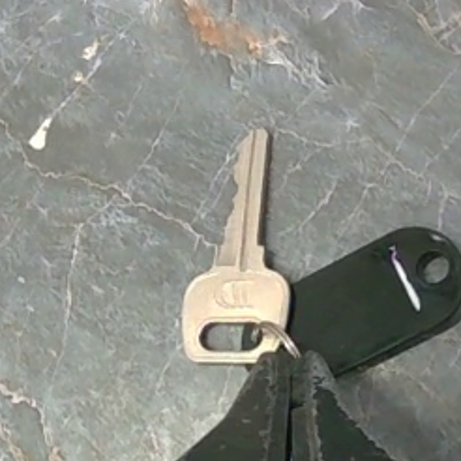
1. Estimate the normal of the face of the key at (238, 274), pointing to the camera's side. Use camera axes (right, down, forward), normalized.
[-0.36, -0.32, -0.88]
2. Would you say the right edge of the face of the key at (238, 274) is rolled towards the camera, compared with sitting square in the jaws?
yes
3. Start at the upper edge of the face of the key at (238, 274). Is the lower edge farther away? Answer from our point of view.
no
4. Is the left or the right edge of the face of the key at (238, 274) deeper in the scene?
left
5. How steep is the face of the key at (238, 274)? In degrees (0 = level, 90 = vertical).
2°
